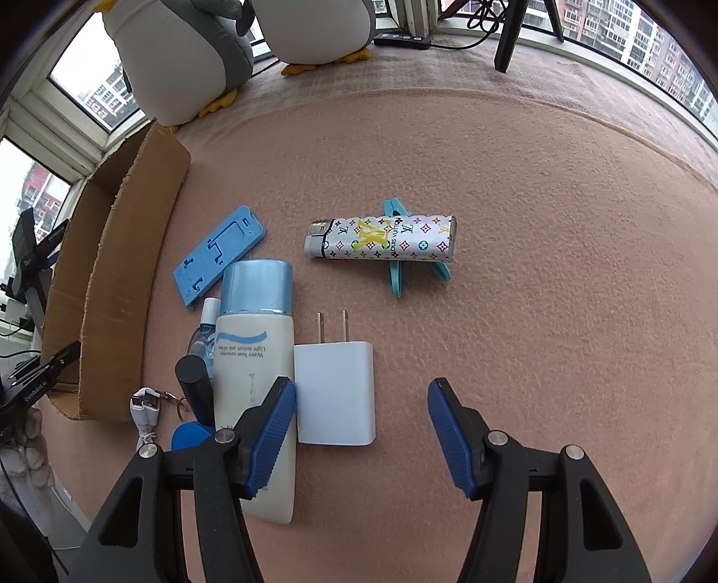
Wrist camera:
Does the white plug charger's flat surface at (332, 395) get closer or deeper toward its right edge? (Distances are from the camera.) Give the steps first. Normal (right, down, forward): (-0.20, -0.29, -0.94)
Result: Closer.
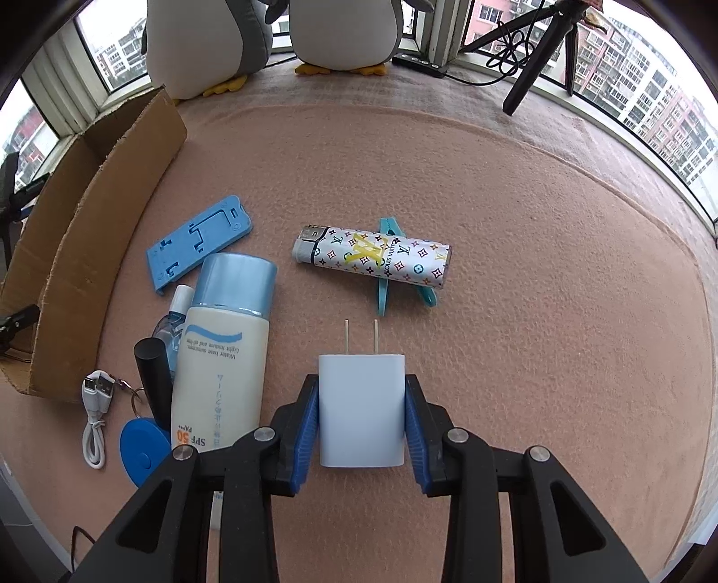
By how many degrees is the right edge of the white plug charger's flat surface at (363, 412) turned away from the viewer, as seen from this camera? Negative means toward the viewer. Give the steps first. Normal (right, down, forward): (-0.03, -0.32, -0.95)
Result: -1
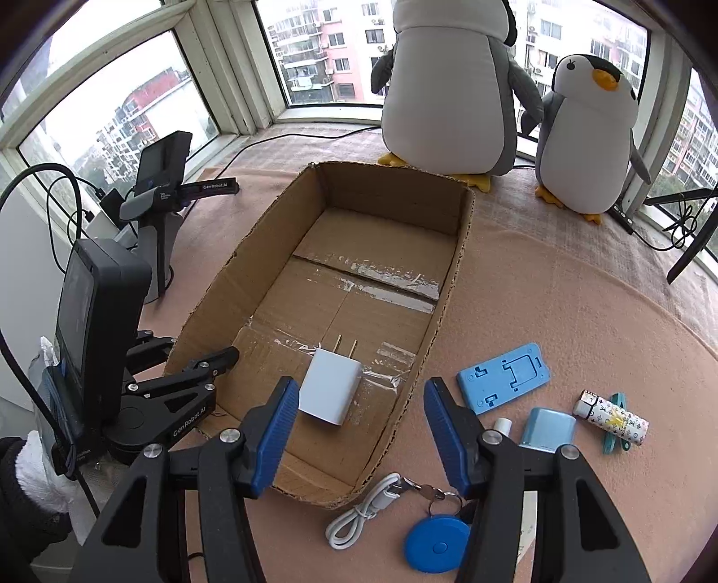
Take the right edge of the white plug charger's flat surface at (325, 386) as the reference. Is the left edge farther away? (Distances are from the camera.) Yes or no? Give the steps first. Normal (right, down, forward): (-0.14, -0.46, -0.88)
Result: Yes.
